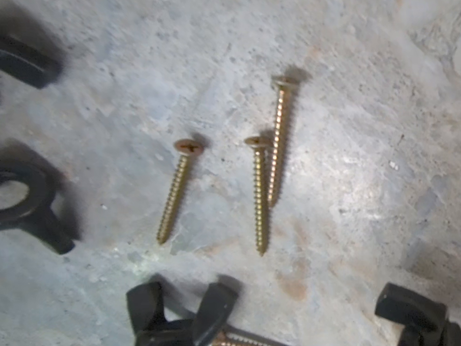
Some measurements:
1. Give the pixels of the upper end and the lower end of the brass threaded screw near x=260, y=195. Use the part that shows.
x=258, y=135 and x=262, y=255
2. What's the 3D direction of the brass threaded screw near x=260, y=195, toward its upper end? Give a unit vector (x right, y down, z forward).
[-0.06, -0.92, -0.40]
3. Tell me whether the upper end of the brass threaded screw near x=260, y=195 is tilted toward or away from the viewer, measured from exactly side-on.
Toward.
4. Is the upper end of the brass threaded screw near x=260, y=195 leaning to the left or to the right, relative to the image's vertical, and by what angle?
2° left.
